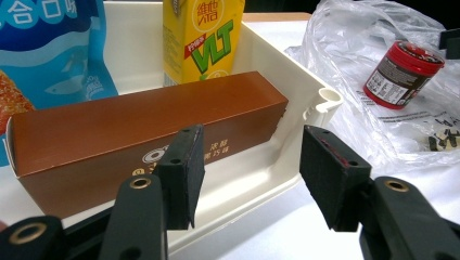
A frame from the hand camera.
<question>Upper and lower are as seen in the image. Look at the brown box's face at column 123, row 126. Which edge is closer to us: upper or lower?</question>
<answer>the lower edge</answer>
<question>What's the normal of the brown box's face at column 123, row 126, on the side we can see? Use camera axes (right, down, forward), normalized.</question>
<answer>x=0.22, y=-0.66, z=-0.71</answer>
